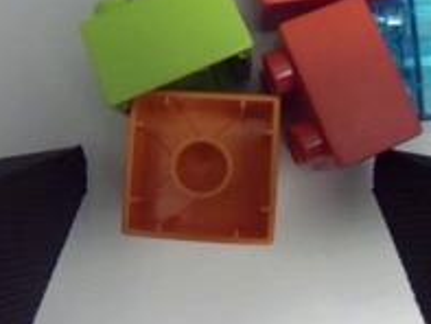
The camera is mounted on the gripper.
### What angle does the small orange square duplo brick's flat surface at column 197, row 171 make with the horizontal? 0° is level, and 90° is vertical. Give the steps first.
Normal (right, down, forward): (-0.14, 0.01, -0.99)
Up: (-0.05, -0.03, -1.00)
Result: 5 degrees.

